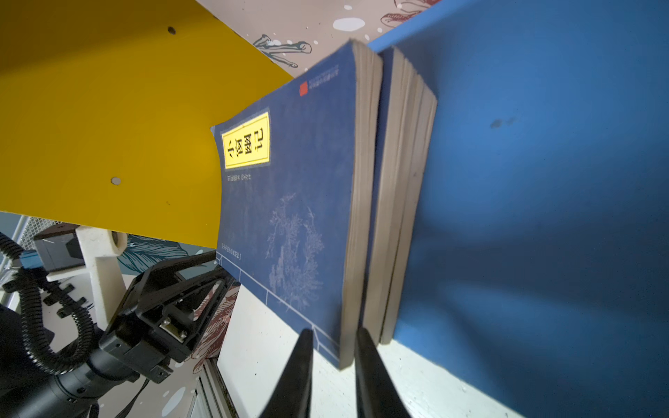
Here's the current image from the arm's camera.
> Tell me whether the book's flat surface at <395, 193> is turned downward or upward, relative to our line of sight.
downward
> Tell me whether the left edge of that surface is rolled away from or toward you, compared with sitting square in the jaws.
toward me
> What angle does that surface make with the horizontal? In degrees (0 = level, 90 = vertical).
81 degrees
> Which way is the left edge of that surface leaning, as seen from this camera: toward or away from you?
toward me
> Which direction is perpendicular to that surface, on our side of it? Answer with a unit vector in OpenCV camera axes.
(0.74, 0.11, -0.66)
